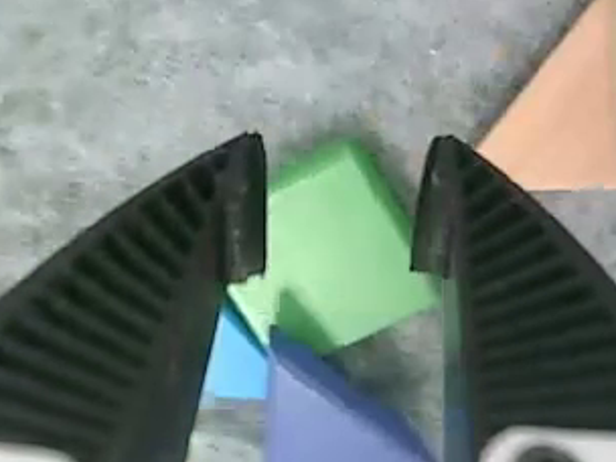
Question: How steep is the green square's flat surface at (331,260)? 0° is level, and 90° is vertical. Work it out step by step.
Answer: Normal (right, down, forward): x=-0.11, y=0.48, z=-0.87
Up: x=-0.13, y=0.47, z=-0.88
Result: 1 degree

